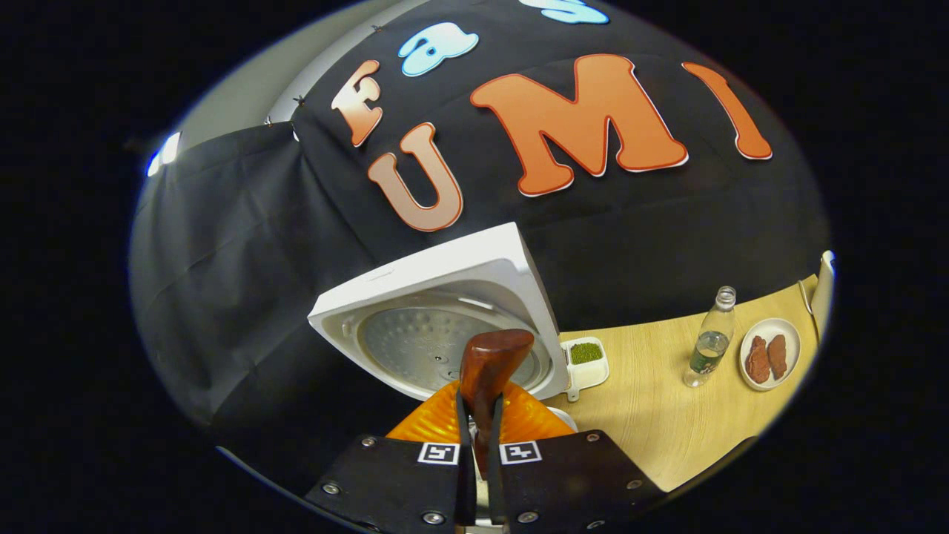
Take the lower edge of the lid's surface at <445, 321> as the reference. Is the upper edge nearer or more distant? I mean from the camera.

Nearer

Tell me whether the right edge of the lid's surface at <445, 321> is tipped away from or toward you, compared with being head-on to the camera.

Toward me

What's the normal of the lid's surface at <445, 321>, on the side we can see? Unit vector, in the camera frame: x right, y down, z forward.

x=-0.16, y=0.56, z=-0.82

